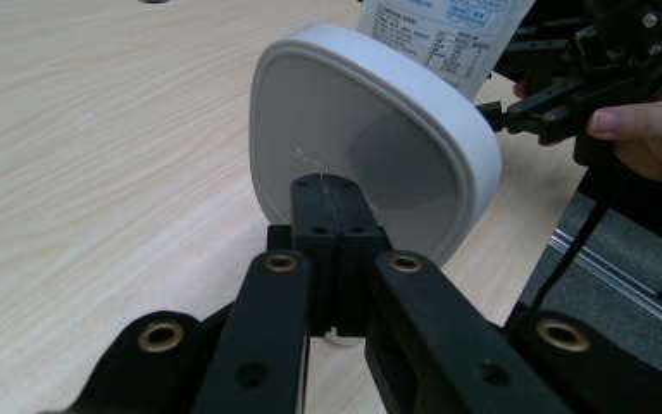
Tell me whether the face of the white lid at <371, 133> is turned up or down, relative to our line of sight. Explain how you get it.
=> Normal (right, down, forward): [-0.46, 0.61, -0.64]
Result: down
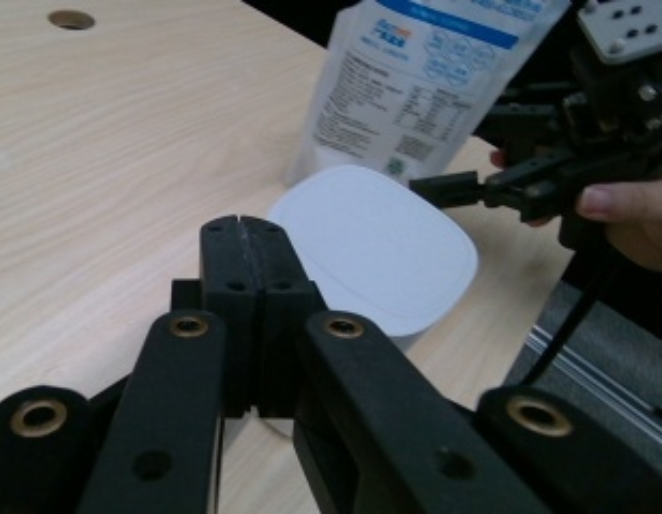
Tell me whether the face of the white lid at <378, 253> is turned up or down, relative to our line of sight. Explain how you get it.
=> Normal (right, down, forward): [0.34, -0.64, -0.69]
Result: up
